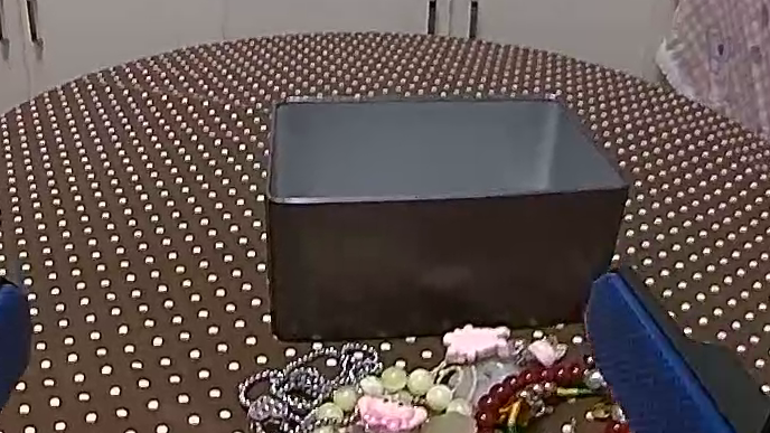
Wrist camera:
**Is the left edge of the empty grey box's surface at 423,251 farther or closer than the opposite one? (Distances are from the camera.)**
closer

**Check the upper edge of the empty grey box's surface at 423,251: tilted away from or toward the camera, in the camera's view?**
toward

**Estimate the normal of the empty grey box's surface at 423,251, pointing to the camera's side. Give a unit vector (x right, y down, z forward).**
x=0.12, y=0.53, z=-0.84

